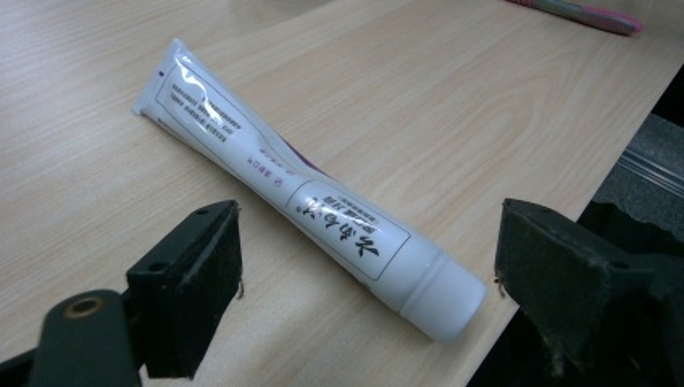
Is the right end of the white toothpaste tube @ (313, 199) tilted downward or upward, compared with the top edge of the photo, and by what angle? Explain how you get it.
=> Ends: right (467, 322); left (149, 69)
Result: 39 degrees down.
